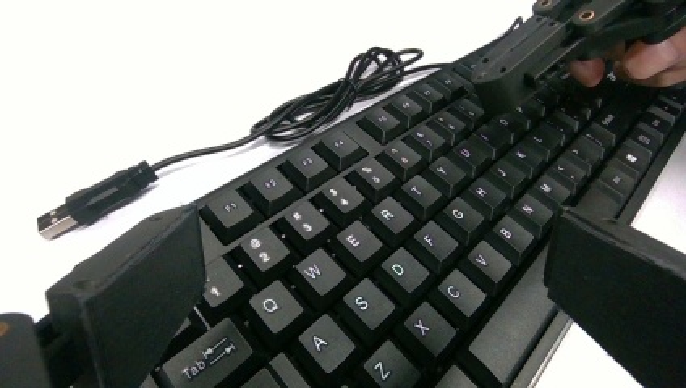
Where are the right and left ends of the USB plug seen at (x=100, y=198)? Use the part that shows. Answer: (x=152, y=169) and (x=39, y=232)
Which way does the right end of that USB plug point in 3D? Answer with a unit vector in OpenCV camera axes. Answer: (0.74, -0.55, 0.39)
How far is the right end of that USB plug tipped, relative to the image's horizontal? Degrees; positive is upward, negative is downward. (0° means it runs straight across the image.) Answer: 29
